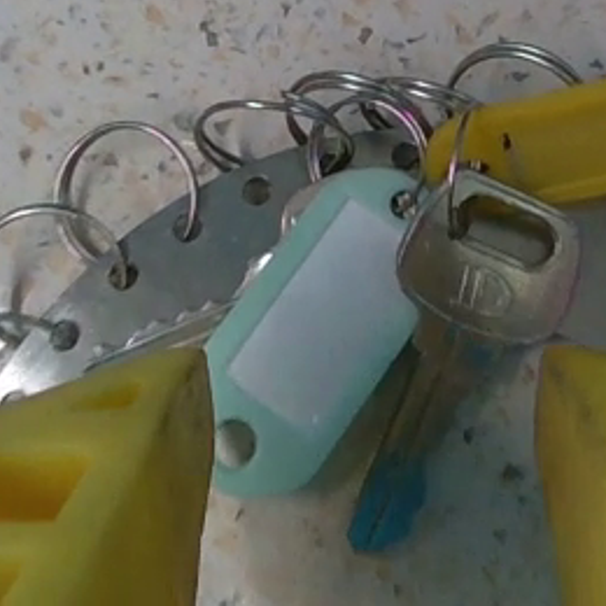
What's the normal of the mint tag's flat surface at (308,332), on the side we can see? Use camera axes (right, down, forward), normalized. x=-0.16, y=-0.08, z=-0.98
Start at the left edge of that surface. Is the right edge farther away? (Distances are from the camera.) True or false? false
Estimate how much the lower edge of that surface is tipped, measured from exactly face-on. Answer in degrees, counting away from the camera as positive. -3
